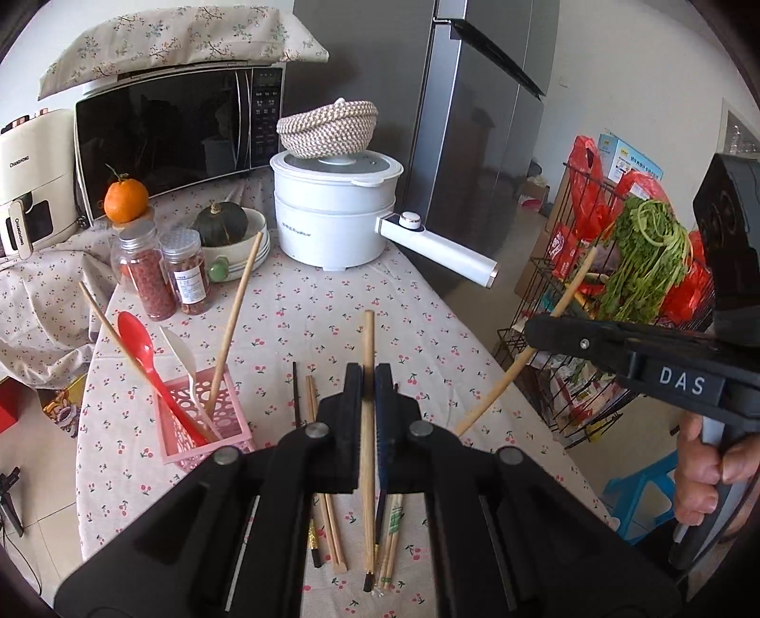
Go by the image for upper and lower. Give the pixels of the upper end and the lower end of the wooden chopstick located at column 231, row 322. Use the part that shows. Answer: column 261, row 231 and column 210, row 415
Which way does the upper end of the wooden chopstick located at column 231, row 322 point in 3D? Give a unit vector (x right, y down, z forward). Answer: x=0.41, y=-0.90, z=-0.18
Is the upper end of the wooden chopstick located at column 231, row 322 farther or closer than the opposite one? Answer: Closer.
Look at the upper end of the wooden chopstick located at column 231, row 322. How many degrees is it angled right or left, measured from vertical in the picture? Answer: 16° right.
